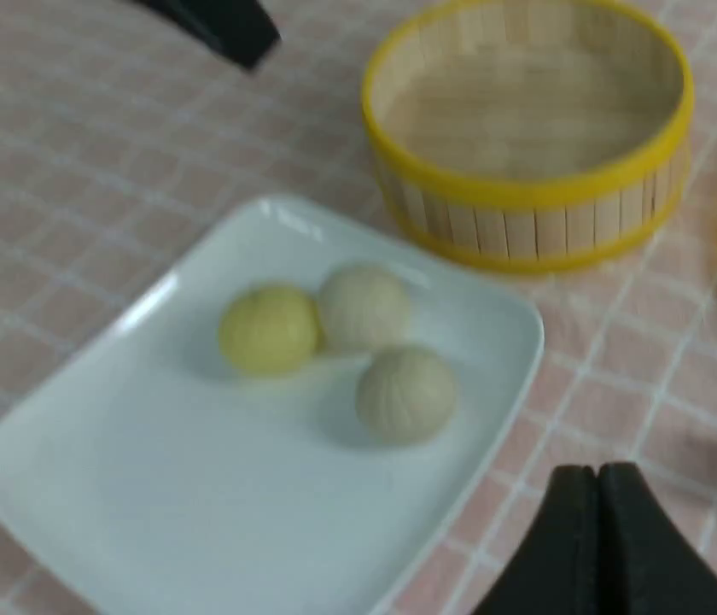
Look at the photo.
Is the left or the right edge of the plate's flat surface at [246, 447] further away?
Left.

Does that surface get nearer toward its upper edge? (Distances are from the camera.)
No.

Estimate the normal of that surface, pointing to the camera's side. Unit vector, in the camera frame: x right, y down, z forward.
[-0.24, -0.63, -0.74]

